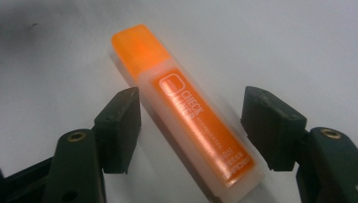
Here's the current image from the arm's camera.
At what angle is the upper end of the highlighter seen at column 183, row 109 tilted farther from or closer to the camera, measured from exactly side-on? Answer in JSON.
{"direction": "farther", "degrees": 25}

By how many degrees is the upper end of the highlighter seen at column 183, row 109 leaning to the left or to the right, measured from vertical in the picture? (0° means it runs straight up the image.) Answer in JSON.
{"direction": "left", "degrees": 36}

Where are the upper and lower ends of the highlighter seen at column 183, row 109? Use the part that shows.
column 124, row 27 and column 245, row 195

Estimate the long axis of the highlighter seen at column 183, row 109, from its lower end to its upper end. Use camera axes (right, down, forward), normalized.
[-0.54, -0.76, 0.36]

